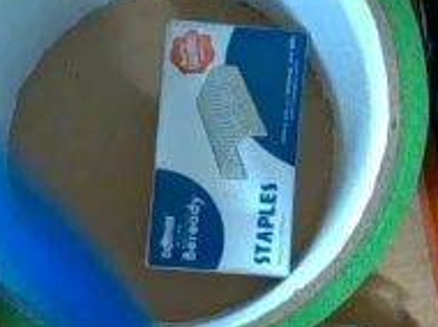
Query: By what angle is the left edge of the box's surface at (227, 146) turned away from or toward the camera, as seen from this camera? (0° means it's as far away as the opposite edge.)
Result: away from the camera by 3 deg
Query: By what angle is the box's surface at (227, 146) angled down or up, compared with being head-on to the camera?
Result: up by 7 deg
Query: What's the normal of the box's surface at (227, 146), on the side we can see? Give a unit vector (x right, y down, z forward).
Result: [-0.06, -0.10, -0.99]
